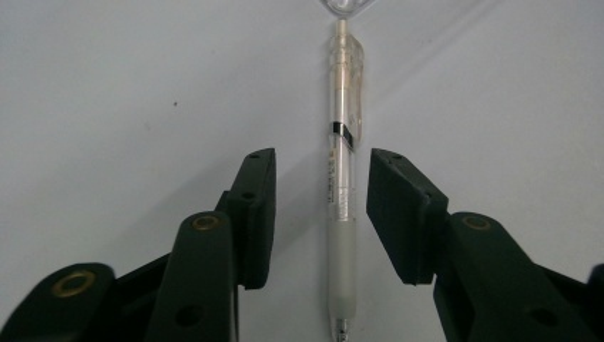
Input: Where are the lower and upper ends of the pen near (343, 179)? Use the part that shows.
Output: (338, 341) and (347, 20)
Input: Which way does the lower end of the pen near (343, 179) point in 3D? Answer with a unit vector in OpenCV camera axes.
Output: x=-0.05, y=0.99, z=-0.15
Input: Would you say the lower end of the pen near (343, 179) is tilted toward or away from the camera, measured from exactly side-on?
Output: toward the camera
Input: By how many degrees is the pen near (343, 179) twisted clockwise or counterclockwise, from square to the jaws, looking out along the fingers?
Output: clockwise by 3°
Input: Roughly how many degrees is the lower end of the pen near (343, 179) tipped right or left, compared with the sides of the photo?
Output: left by 2°
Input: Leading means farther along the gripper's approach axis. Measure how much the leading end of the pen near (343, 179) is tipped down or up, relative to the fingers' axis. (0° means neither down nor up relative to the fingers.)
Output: up by 64°
